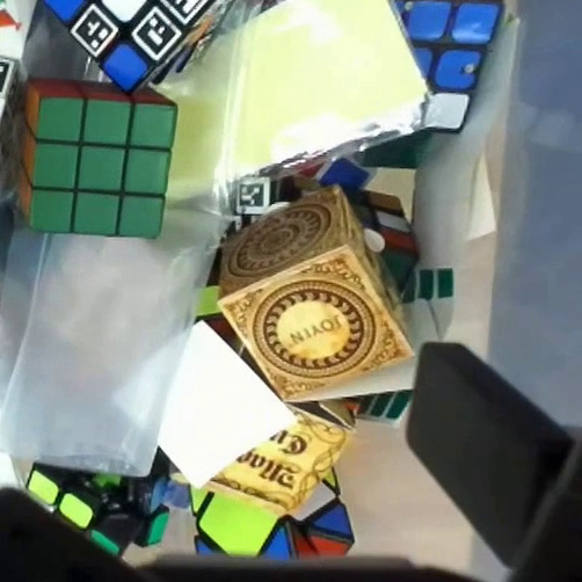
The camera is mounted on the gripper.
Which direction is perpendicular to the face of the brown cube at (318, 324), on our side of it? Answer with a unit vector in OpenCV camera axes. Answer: x=-0.08, y=0.44, z=-0.89
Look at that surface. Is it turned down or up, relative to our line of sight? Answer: down
